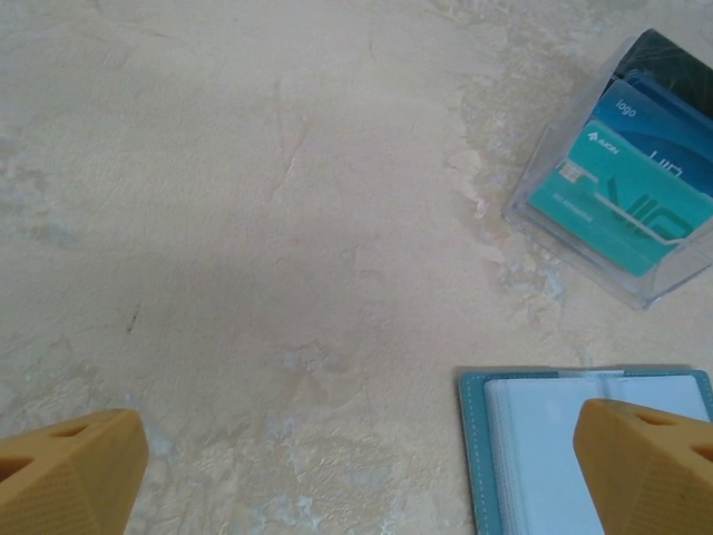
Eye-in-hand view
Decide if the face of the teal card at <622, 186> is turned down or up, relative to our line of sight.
down
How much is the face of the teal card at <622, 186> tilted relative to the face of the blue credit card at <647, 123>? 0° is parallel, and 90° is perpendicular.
8 deg
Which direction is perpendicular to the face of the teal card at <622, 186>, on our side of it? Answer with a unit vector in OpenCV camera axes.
x=-0.25, y=0.43, z=-0.87
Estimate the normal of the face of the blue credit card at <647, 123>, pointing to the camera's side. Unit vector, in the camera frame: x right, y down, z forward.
x=-0.20, y=0.31, z=-0.93
